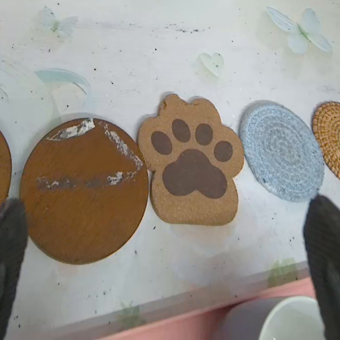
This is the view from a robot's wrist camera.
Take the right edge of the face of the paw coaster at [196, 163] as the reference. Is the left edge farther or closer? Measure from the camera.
closer
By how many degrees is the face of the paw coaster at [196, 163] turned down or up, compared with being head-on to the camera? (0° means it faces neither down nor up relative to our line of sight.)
20° up
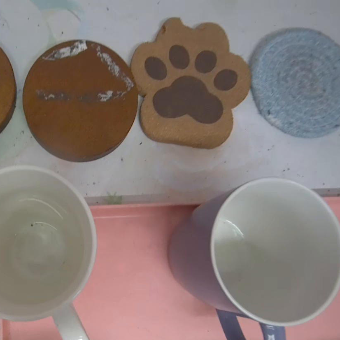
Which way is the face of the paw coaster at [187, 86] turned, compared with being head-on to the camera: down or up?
up
